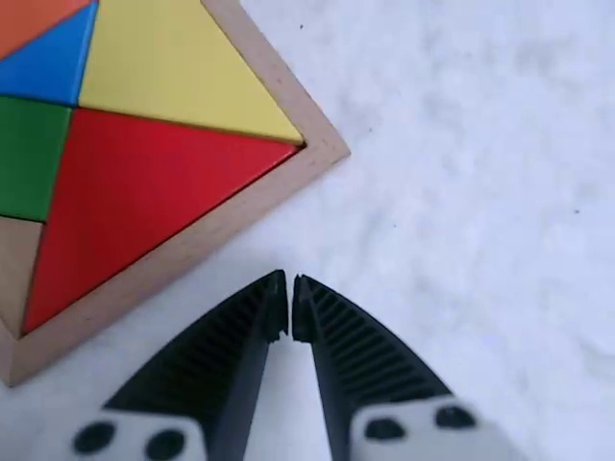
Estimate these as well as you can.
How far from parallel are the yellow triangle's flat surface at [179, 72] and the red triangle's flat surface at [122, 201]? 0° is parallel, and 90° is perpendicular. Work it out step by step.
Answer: Normal (right, down, forward): x=0.00, y=-0.09, z=-1.00
Other normal: x=0.01, y=-0.06, z=-1.00
Result: 2°
